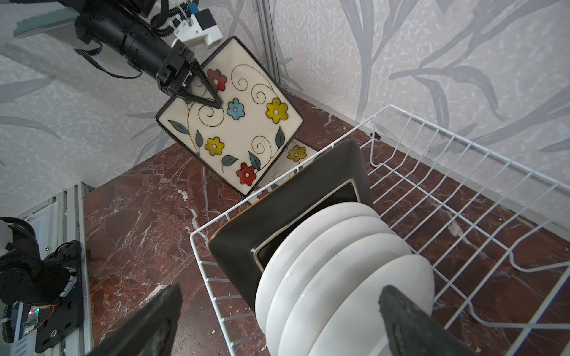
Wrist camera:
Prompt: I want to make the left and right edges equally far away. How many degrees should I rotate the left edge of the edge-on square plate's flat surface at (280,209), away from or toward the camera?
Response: Turn it 14 degrees away from the camera.

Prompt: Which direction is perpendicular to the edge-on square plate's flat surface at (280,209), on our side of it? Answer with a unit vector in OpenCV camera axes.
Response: [0.26, -0.07, -0.96]

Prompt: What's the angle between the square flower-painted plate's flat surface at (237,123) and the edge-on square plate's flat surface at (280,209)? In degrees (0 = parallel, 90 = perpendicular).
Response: 14 degrees.

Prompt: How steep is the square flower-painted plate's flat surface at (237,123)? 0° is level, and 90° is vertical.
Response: 55 degrees.

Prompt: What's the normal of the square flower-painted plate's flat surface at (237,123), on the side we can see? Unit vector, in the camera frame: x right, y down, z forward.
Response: [0.41, 0.10, -0.90]

